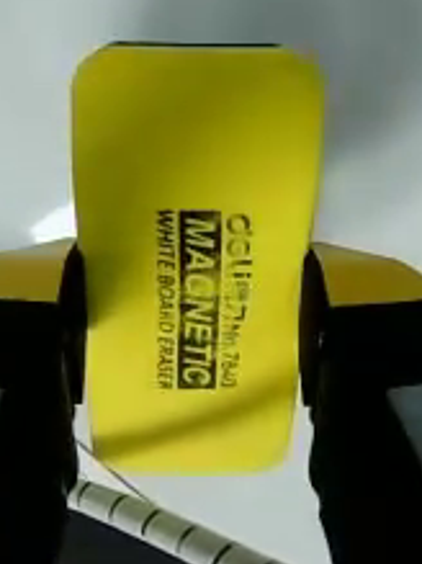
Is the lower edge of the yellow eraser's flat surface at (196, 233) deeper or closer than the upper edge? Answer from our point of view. Deeper.
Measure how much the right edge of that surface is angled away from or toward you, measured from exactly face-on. 0 degrees.
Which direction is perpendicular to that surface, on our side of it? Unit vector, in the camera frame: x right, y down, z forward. (0.03, 0.41, -0.91)
